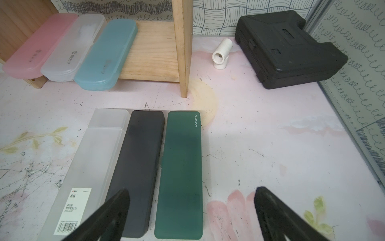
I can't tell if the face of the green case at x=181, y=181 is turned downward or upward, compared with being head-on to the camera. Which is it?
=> up
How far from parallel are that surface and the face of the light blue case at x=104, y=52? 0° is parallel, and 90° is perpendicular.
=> 1°
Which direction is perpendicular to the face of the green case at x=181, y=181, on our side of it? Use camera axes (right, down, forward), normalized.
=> [-0.02, -0.51, -0.86]
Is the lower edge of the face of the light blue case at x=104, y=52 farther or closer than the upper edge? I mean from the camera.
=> closer
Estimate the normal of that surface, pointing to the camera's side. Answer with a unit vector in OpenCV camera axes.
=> [-0.01, -0.50, -0.87]
